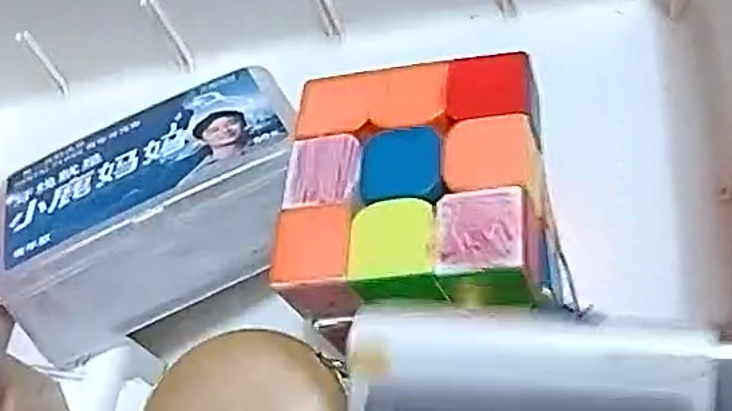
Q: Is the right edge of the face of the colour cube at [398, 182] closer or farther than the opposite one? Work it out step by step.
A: Normal (right, down, forward): (-0.34, -0.49, -0.80)
Result: closer
